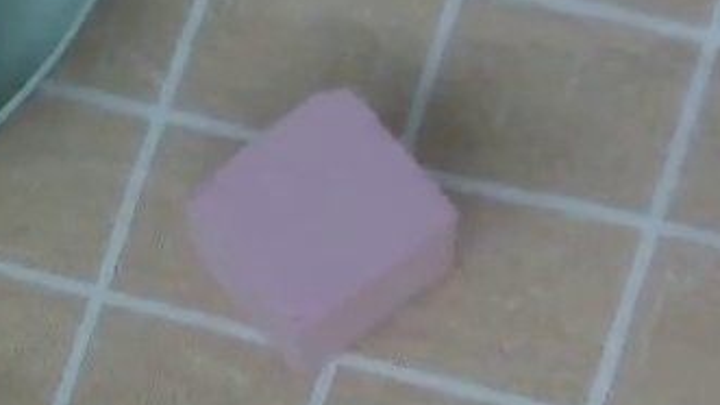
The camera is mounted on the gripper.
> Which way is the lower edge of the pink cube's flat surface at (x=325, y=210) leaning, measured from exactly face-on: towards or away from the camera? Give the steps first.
Normal (right, down, forward): (-0.01, -0.32, -0.95)
Result: Towards the camera.
